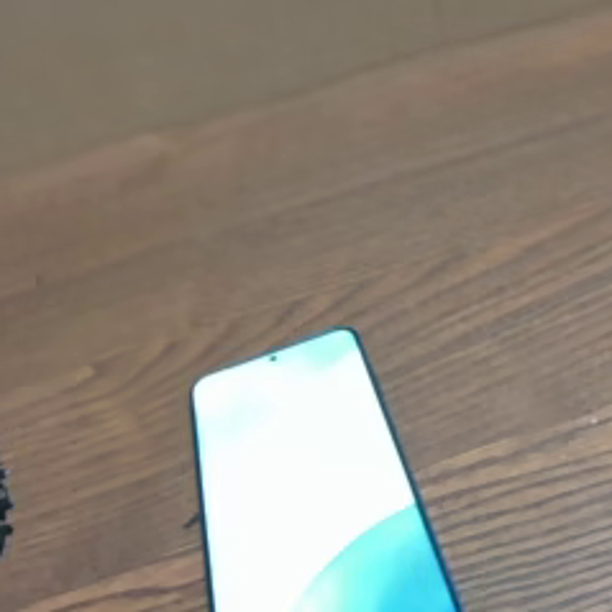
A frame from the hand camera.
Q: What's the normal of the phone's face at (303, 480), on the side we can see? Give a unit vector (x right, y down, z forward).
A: [-0.28, -0.73, -0.62]
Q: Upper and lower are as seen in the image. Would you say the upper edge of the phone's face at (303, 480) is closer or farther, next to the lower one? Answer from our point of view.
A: Farther
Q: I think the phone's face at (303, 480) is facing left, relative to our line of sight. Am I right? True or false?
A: True
